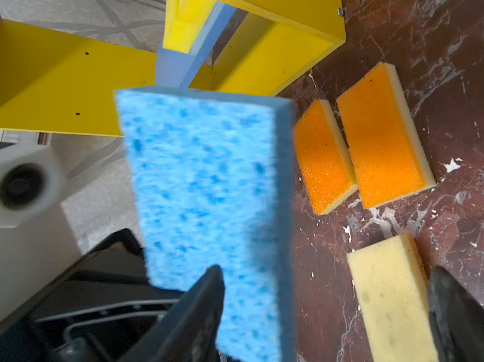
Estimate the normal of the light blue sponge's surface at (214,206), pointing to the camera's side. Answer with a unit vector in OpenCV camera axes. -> [-0.56, 0.42, -0.72]
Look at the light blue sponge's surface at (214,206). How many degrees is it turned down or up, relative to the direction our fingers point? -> Up by 11°.
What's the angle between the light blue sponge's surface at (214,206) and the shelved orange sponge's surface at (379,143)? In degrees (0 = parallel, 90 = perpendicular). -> 38°.
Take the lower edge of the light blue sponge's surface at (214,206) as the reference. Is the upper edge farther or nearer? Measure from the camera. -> Nearer.
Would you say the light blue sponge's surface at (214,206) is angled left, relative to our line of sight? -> Yep.
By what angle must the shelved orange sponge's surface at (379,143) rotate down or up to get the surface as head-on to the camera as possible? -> Turn it down by 4°.
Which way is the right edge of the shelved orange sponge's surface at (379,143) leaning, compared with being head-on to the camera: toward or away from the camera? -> Toward the camera.
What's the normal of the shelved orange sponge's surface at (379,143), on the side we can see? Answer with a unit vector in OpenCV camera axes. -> [-0.92, 0.00, -0.38]
